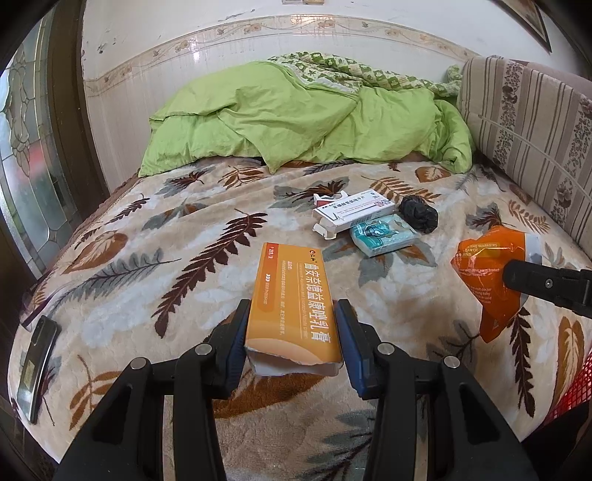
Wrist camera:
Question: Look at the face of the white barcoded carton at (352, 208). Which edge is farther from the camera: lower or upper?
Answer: upper

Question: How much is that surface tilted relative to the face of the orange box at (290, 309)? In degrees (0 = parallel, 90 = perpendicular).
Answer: 19°

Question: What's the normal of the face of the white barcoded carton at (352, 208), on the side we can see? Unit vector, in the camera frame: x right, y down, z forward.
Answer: (-0.05, -0.77, -0.63)

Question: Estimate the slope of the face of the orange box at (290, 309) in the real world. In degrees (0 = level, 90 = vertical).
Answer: 17°

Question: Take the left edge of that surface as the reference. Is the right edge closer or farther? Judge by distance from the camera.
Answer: farther

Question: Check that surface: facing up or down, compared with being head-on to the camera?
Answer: up

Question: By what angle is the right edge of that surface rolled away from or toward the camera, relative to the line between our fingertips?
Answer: 10° away

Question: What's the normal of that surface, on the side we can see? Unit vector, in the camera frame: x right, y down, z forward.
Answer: (0.19, -0.88, -0.44)

